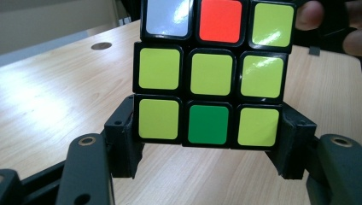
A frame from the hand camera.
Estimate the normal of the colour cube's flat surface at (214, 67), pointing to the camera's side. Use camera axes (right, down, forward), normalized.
(-0.01, 0.15, -0.99)
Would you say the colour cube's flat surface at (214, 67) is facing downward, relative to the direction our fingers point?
nope
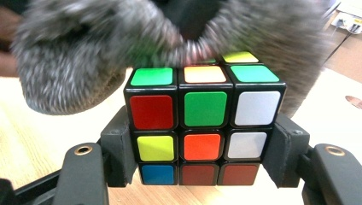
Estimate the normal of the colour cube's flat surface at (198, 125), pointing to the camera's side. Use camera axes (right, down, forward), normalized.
(0.03, 0.51, -0.86)
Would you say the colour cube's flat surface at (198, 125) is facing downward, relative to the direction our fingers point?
yep
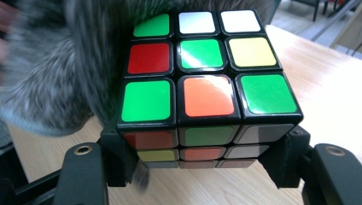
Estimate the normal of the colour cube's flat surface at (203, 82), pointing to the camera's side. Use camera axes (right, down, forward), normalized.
(-0.04, -0.45, -0.89)
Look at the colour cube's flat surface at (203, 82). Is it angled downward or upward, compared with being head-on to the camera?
up
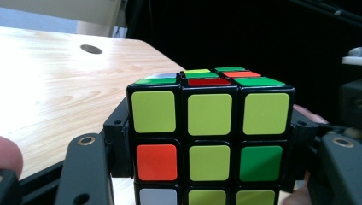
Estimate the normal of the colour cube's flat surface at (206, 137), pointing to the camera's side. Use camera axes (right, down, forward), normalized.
(-0.06, 0.25, -0.97)
